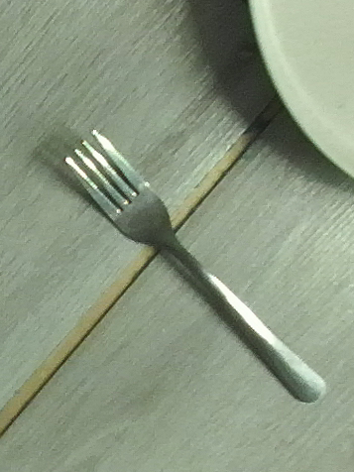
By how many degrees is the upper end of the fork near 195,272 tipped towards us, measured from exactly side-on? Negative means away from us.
18
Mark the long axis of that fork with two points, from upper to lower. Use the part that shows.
74,149 and 319,398
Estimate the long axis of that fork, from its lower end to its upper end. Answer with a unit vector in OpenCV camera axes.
[-0.66, -0.70, -0.27]
